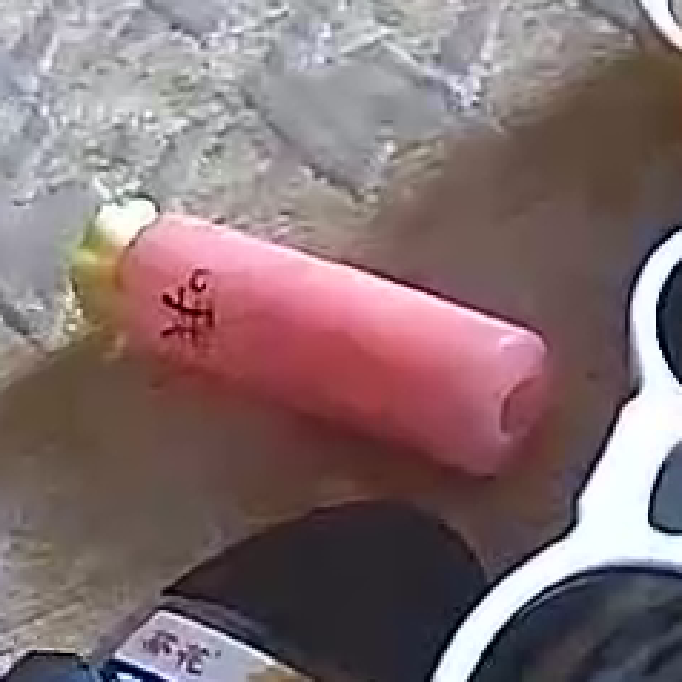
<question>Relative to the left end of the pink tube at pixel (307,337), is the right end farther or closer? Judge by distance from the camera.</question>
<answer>closer</answer>
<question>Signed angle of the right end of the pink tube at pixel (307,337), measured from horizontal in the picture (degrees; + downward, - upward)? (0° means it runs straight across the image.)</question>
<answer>19</answer>
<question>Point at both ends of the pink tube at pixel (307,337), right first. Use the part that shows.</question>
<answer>(544,419) and (71,253)</answer>
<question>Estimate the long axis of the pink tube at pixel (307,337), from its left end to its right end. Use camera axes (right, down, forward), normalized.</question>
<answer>[0.80, 0.28, -0.53]</answer>
